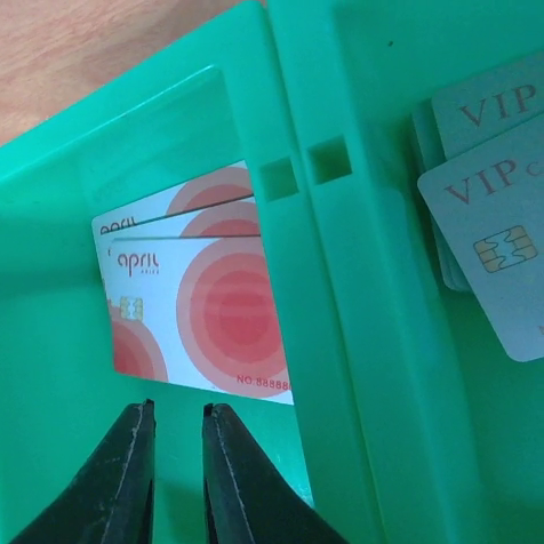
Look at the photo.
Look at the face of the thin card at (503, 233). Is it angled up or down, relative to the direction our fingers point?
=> up
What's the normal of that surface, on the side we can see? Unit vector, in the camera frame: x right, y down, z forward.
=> x=-0.36, y=0.07, z=-0.93
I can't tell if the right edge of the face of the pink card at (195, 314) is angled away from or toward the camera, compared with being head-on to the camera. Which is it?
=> toward
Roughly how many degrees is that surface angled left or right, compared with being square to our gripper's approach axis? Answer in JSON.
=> {"direction": "left", "degrees": 36}
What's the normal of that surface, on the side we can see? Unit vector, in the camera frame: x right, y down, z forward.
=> x=-0.38, y=0.05, z=-0.93
